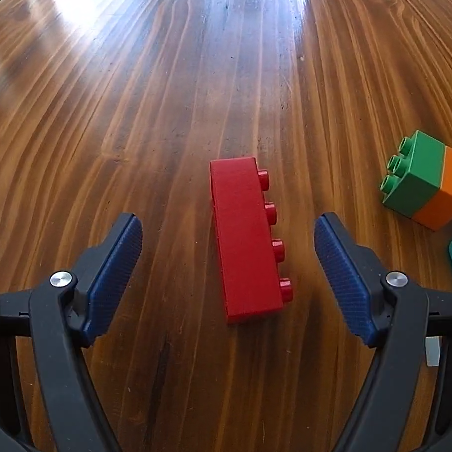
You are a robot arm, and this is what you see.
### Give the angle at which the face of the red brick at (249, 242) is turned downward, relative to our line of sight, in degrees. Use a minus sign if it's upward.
-19

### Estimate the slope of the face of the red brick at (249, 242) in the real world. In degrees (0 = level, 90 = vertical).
1 degree

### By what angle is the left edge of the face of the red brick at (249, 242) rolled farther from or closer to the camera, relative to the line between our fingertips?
2 degrees farther from the camera

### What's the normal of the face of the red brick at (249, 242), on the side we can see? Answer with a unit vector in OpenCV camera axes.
[-0.01, -0.38, -0.92]

